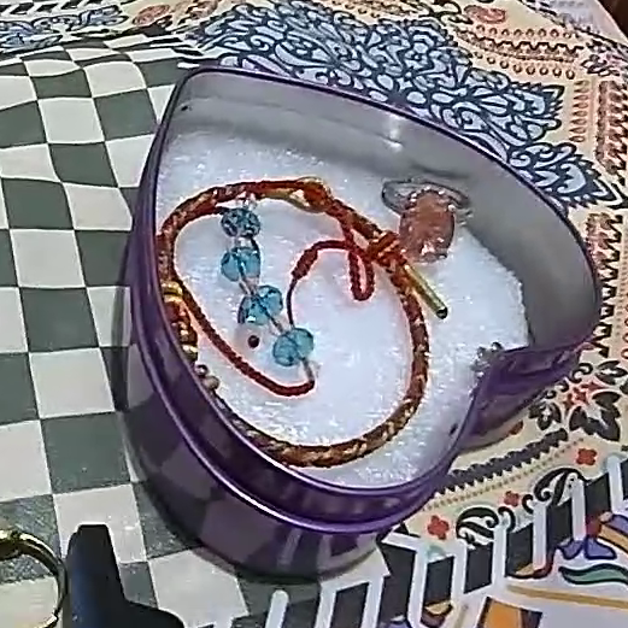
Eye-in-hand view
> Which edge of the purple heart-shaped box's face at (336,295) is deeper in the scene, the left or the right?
Right.
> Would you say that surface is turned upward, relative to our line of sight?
Yes.
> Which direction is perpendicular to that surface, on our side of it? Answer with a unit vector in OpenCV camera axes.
(0.32, -0.56, -0.76)
